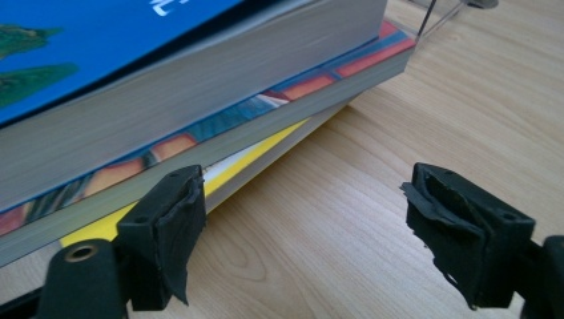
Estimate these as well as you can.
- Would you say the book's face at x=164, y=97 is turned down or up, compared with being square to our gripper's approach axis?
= down
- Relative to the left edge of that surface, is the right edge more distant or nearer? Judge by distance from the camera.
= more distant
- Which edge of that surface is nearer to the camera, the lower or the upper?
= the upper edge
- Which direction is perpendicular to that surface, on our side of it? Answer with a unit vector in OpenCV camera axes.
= x=0.56, y=0.62, z=-0.55
